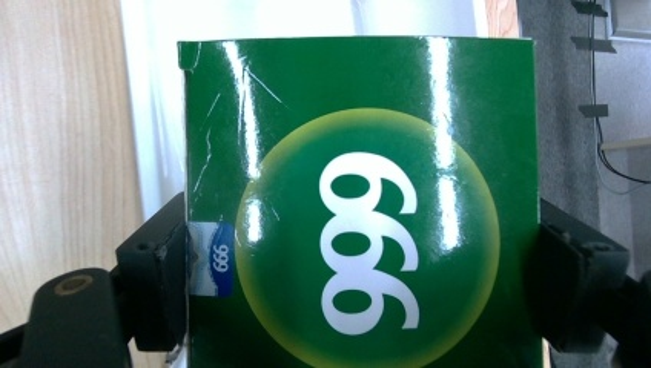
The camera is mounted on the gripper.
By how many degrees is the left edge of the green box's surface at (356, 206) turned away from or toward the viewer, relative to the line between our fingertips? away by 1 deg
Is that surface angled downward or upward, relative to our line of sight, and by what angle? down by 6 deg
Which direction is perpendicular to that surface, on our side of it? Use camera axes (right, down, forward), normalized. x=-0.01, y=0.04, z=-1.00
